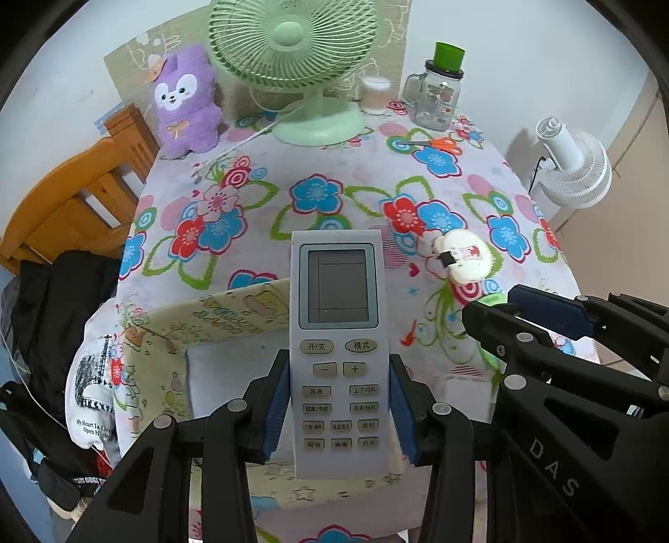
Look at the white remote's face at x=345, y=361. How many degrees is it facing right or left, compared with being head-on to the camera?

right by 2 degrees

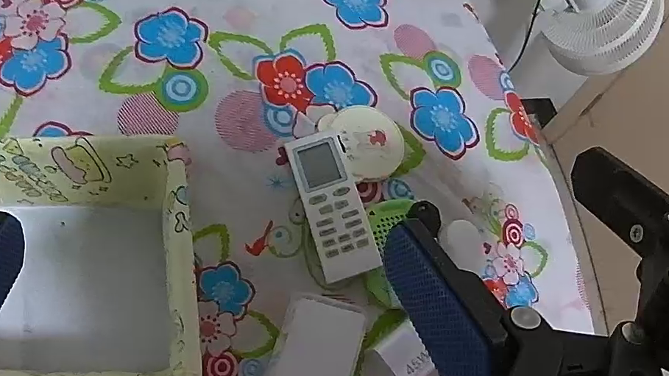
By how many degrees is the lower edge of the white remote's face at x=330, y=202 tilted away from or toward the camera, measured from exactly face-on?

toward the camera by 18 degrees

